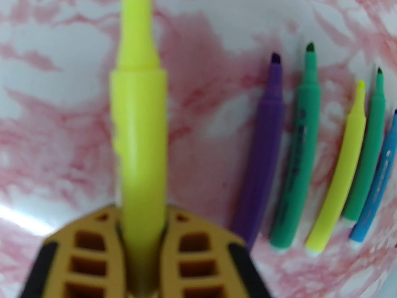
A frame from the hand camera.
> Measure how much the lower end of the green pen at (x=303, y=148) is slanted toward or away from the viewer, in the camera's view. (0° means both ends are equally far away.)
Away by 3°.
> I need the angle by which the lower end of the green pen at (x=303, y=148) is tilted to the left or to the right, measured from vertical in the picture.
Left by 9°.
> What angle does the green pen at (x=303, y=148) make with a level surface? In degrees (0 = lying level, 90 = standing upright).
1°.
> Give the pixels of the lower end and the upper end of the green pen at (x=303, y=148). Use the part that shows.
(x=277, y=250) and (x=309, y=42)
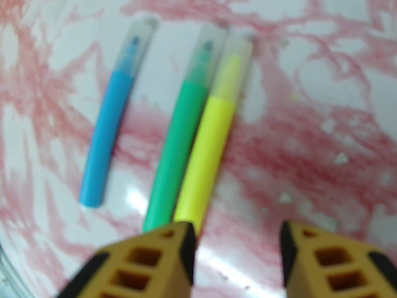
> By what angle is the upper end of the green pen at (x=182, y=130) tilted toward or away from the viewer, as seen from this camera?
Toward by 1°.
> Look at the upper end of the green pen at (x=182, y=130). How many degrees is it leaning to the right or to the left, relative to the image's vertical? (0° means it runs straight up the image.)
Right by 17°.
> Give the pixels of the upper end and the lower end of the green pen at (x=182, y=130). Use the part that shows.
(x=217, y=25) and (x=154, y=235)
